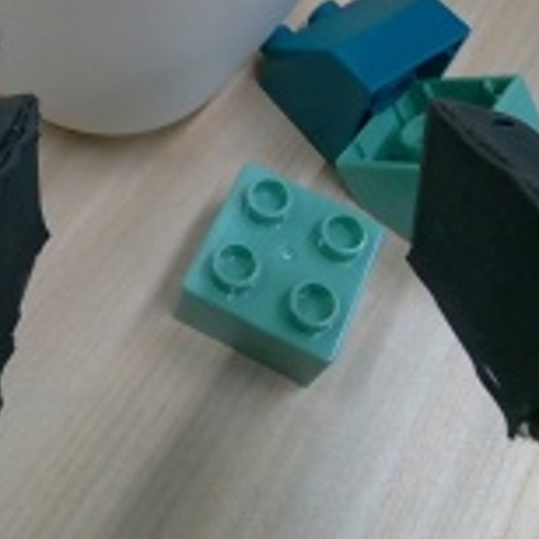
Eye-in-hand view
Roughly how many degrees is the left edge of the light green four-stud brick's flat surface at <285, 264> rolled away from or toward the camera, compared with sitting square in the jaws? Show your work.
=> Normal (right, down, forward): (0.21, -0.36, -0.91)
Line between the fingertips: (0.99, -0.01, 0.13)
Result: toward by 5°
